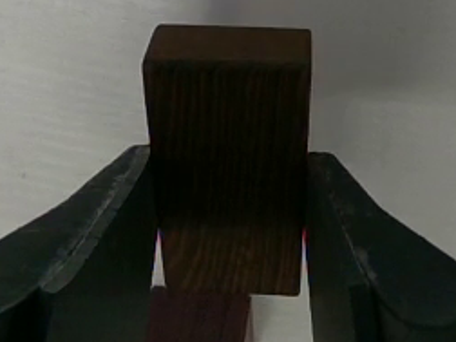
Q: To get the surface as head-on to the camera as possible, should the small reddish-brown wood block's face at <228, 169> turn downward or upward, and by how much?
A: turn it 37° up
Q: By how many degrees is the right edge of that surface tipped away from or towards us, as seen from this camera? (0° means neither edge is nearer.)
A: 8° towards
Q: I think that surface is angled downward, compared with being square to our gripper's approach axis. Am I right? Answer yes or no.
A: no
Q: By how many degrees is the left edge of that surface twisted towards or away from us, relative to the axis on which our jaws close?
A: 4° away
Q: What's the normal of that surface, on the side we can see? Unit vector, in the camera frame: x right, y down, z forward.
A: (-0.11, 0.60, -0.79)
